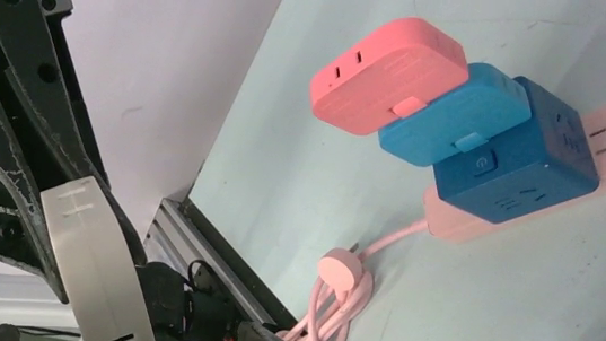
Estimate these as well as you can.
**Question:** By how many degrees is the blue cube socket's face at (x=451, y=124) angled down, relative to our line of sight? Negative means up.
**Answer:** 56

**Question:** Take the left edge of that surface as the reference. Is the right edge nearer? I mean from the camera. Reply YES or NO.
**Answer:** NO

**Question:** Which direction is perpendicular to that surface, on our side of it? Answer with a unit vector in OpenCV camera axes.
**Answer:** (0.11, 0.84, -0.53)

